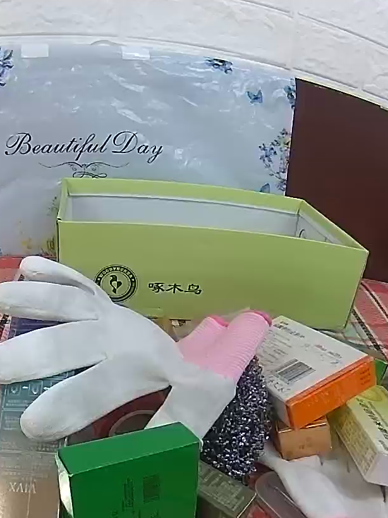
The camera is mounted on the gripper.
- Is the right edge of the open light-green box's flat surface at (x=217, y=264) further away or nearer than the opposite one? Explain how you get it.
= Normal (right, down, forward): x=0.20, y=0.40, z=-0.90
Result: further away
